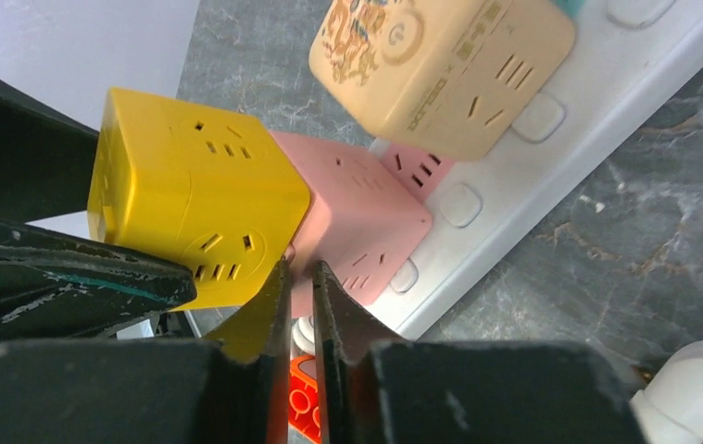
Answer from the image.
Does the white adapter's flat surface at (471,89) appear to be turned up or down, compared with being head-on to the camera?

down

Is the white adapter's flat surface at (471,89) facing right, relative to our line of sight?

yes

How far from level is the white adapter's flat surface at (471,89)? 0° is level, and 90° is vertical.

87 degrees

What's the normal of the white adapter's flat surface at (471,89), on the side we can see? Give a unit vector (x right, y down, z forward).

[0.48, 0.67, -0.57]

